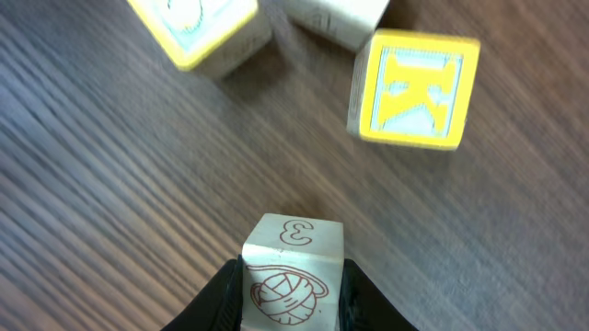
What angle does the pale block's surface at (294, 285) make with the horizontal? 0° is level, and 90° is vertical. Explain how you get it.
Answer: Normal (right, down, forward): x=-0.13, y=0.21, z=-0.97
Up: x=-0.05, y=0.18, z=-0.98
Result: 5°
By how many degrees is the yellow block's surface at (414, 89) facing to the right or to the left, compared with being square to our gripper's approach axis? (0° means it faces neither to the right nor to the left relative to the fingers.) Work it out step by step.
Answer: Normal (right, down, forward): x=-0.07, y=0.19, z=-0.98
Fingers: x=0.00, y=-0.42, z=0.91
Result: 4° left
